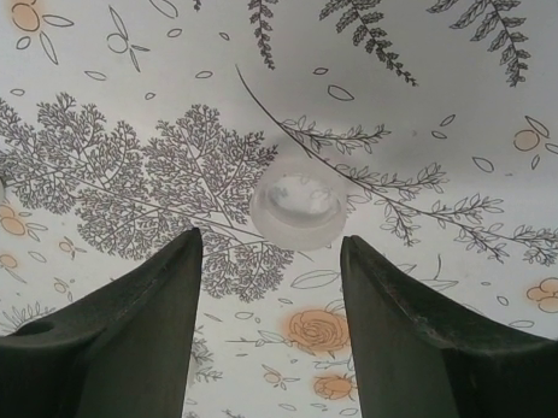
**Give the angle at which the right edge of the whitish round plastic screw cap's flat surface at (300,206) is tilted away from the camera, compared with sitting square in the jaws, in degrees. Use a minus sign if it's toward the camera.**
-10

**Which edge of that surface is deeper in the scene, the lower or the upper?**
The lower edge.

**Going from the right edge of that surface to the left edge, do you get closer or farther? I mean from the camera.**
Farther.

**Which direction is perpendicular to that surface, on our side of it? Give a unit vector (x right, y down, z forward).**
(-0.17, 0.57, -0.80)

